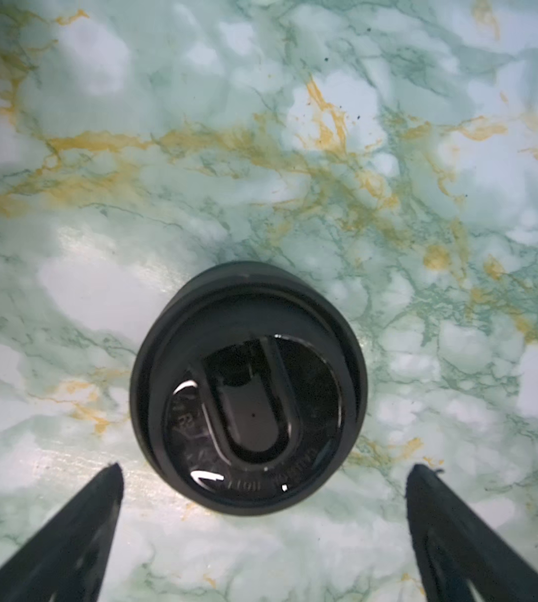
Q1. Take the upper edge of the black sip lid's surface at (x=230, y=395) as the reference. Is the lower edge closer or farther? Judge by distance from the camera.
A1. Farther

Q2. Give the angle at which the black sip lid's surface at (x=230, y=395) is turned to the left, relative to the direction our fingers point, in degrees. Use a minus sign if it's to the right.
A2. -4

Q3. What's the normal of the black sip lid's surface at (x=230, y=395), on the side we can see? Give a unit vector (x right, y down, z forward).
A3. (0.10, 0.31, -0.95)

